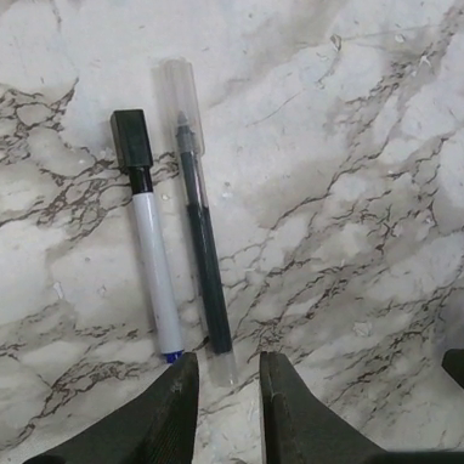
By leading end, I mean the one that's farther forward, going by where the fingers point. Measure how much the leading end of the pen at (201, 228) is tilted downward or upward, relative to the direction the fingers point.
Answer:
Upward by 45 degrees.
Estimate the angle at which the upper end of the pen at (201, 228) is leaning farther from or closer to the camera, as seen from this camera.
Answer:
Farther from the camera by 3 degrees.
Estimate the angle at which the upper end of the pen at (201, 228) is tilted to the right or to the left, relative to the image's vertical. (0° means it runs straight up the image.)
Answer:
To the left by 9 degrees.
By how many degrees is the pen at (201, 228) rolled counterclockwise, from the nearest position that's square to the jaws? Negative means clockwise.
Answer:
12
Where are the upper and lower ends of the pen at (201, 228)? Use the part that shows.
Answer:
(175, 59) and (227, 385)
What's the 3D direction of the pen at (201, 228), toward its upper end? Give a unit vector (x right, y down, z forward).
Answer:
x=-0.15, y=-0.99, z=0.04
